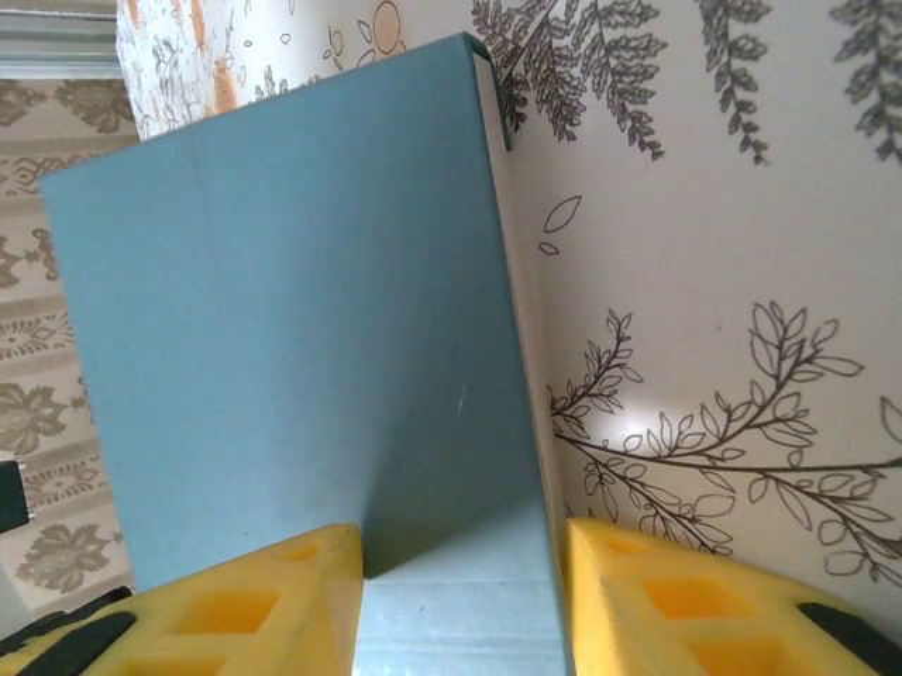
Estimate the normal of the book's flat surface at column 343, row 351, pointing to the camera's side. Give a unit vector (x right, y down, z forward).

x=-0.35, y=0.18, z=-0.92

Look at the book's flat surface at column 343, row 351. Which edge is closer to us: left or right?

the right edge

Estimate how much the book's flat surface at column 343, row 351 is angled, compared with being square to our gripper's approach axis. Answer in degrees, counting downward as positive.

-14

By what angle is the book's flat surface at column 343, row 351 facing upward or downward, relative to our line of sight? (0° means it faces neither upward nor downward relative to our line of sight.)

downward by 14 degrees

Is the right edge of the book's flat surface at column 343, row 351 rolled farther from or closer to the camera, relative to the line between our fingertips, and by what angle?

closer to the camera by 21 degrees

